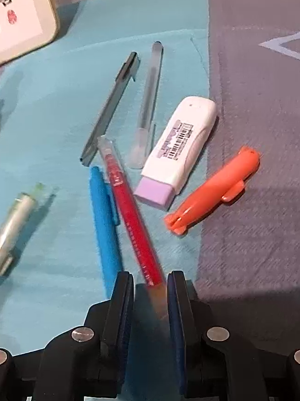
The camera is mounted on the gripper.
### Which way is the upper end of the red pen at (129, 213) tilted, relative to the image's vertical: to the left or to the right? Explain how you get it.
Ends: upper (101, 135); lower (159, 289)
Result: left

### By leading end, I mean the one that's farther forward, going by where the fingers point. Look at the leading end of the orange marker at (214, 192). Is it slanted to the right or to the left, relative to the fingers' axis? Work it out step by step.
Ends: right (258, 152); left (169, 230)
Axis, left to right (right, down, forward): x=0.77, y=-0.63, z=0.10
Fingers: x=0.00, y=-0.24, z=0.97
Result: right

